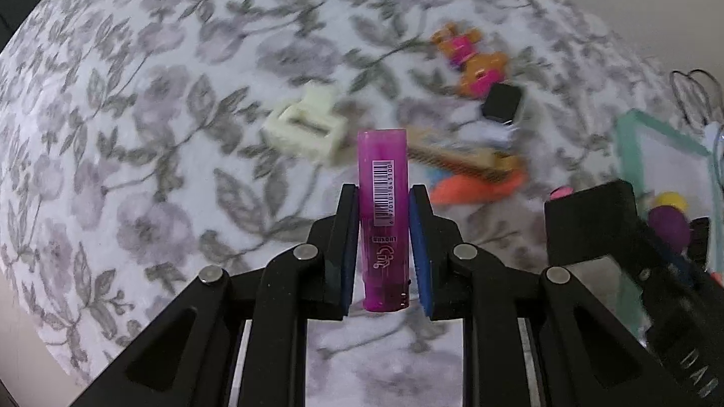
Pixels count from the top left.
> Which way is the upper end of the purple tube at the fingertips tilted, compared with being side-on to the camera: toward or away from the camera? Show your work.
Ends: upper (382, 129); lower (386, 311)
Axis, lower to upper (right, down, forward): (-0.03, -0.98, -0.18)
Result: toward
